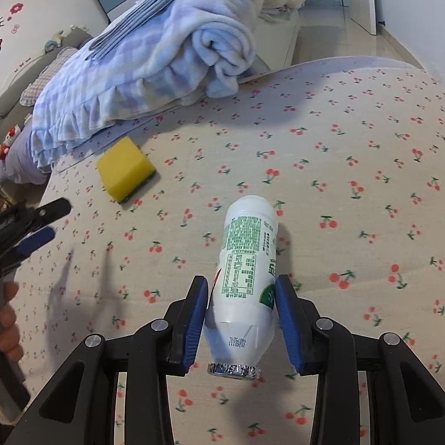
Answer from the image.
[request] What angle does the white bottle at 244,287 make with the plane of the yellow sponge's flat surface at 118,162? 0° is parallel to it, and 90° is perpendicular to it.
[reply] 9°.
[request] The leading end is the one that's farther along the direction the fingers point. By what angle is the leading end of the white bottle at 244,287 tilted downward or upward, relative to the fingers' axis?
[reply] Up by 41°.
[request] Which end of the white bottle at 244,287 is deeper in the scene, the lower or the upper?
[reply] Upper.
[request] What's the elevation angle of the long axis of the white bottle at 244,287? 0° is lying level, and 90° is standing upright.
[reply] 7°.
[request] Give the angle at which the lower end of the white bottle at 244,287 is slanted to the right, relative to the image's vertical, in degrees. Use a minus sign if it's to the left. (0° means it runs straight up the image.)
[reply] -7
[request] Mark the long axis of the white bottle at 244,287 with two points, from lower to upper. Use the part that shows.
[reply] 231,378 and 255,195
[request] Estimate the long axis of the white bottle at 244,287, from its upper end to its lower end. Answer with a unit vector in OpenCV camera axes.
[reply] (-0.17, 0.82, -0.55)
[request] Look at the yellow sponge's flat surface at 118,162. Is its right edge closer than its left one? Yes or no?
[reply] Yes.
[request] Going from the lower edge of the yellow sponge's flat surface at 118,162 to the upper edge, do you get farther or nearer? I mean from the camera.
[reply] Farther.
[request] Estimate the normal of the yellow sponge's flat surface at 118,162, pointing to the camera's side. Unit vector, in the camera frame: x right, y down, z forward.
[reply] (-0.33, -0.43, -0.84)
